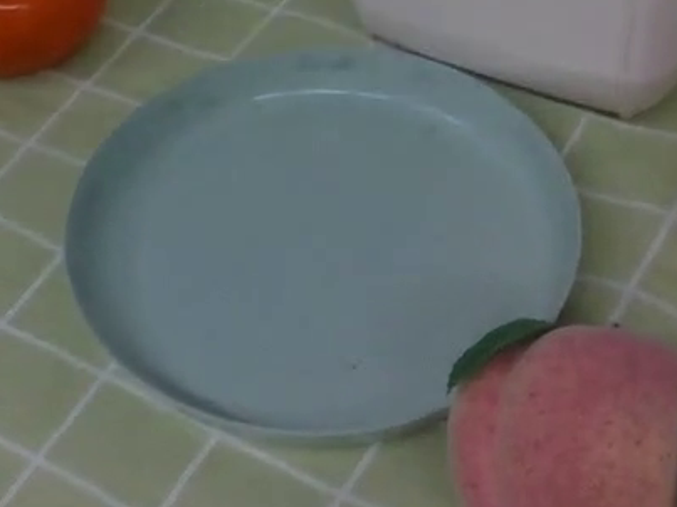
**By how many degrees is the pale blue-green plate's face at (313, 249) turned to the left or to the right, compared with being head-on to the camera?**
left by 5°

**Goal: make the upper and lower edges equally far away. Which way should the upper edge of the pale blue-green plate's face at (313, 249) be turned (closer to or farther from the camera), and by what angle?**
turn it closer to the camera by 39°

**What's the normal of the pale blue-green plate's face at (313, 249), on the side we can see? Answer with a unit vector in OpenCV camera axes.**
(-0.06, -0.63, -0.78)

